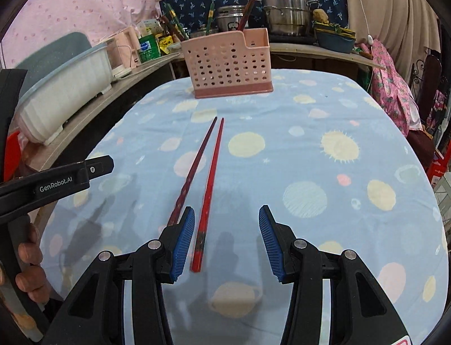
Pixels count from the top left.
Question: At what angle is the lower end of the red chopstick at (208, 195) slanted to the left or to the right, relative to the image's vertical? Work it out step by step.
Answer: Ends: lower (195, 272); upper (223, 117)
Result: 10 deg left

